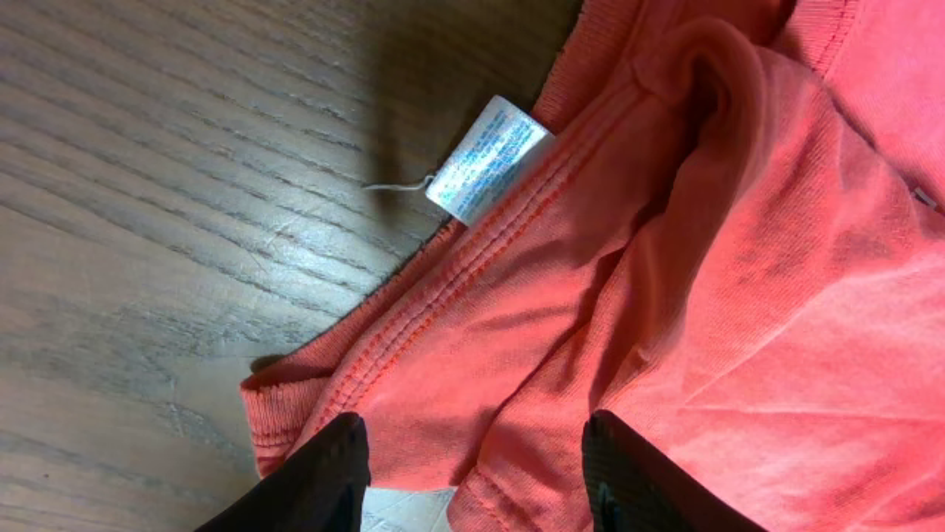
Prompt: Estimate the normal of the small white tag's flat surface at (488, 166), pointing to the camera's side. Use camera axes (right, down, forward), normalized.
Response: x=0.06, y=0.38, z=-0.92

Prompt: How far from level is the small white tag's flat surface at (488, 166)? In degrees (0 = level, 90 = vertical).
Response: 3 degrees

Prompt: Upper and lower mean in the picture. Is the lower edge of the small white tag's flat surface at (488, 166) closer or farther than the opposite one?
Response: farther

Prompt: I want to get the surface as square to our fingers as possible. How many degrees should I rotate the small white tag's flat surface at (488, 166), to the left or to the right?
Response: turn it to the left by 4 degrees

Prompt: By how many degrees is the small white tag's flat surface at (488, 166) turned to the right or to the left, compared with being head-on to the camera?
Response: to the right by 5 degrees

